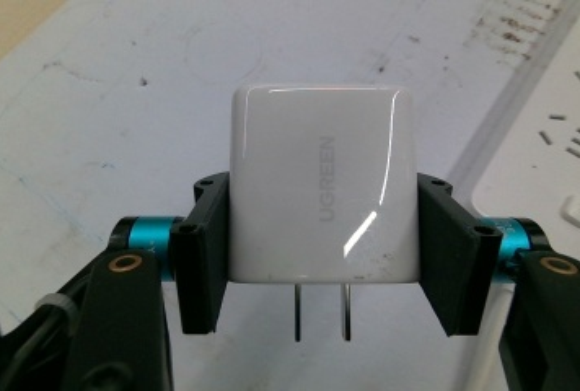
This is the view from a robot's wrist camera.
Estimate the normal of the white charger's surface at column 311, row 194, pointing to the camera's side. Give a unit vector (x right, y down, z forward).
x=-0.02, y=-0.08, z=-1.00
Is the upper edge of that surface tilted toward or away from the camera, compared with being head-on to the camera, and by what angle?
away by 5 deg
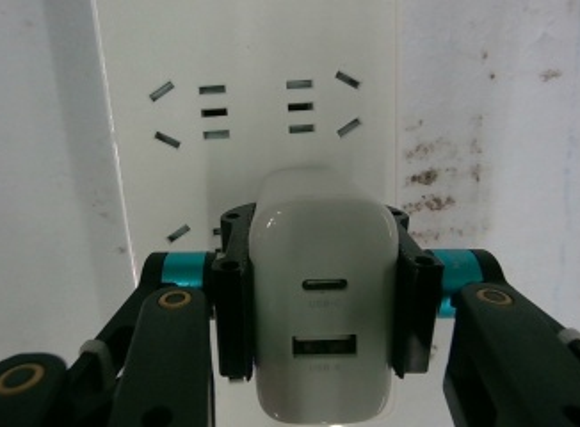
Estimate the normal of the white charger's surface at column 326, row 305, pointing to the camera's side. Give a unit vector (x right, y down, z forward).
x=0.09, y=0.18, z=-0.98
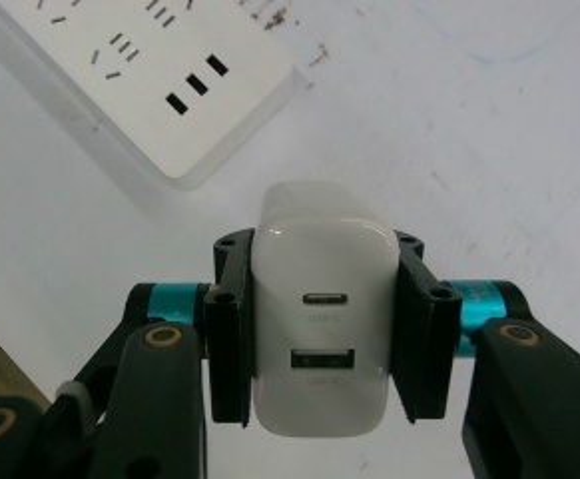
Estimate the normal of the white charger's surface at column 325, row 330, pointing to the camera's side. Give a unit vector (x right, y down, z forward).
x=0.04, y=0.28, z=-0.96
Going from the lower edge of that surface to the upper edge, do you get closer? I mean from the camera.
yes
